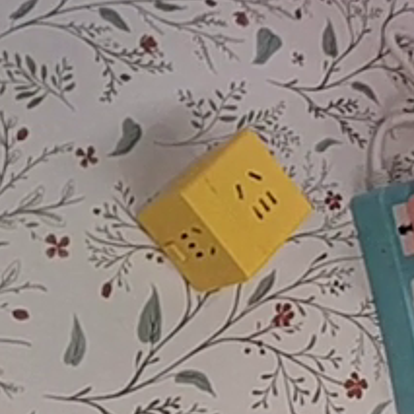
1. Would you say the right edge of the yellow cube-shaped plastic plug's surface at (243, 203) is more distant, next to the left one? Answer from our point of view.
Yes
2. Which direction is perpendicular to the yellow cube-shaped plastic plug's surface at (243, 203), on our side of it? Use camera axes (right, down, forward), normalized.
[0.45, -0.24, -0.86]
